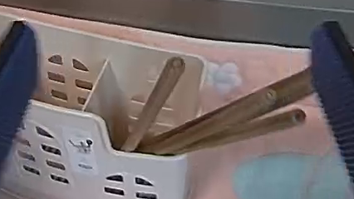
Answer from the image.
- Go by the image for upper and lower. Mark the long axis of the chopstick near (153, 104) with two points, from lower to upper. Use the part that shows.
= (126, 152) and (180, 56)
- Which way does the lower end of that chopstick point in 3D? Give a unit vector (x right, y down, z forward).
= (-0.46, 0.88, -0.13)
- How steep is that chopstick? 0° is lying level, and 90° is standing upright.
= 28 deg
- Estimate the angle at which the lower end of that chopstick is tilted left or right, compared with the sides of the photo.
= Left by 29 deg
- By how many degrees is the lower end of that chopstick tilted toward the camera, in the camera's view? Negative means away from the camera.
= 6
